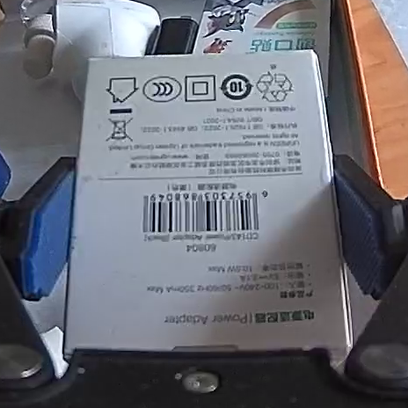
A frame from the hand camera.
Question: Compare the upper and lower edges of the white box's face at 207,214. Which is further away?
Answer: The upper edge

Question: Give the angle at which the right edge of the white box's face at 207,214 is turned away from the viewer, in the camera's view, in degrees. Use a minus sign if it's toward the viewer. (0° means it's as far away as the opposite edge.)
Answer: -3

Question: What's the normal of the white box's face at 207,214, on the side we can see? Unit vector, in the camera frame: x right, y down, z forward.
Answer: x=-0.05, y=-0.39, z=-0.92

